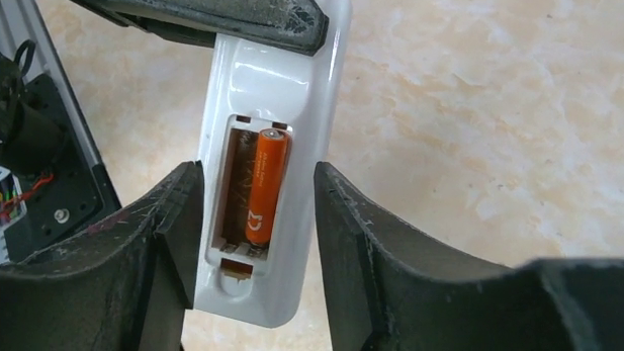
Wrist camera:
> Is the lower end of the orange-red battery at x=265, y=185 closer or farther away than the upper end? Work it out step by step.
Ends: lower x=255, y=246; upper x=275, y=128
Axis, upper to lower (right, down, forward): [-0.18, 0.93, 0.31]
Result: farther away
